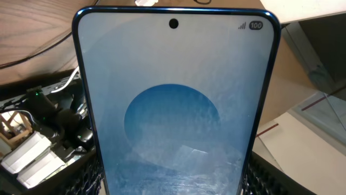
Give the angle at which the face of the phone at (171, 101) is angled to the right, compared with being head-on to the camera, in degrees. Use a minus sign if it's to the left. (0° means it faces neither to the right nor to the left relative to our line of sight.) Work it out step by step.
Normal (right, down, forward): (-0.03, 0.37, -0.93)
Result: -2
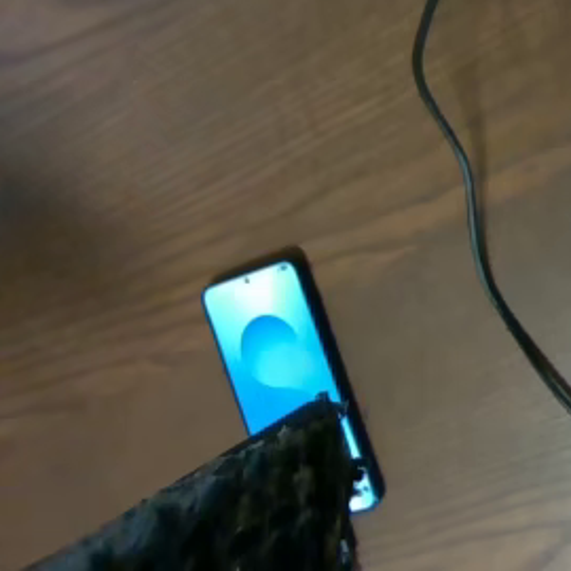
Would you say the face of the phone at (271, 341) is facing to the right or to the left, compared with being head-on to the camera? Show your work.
Normal (right, down, forward): (-0.65, 0.21, -0.73)
Result: Left
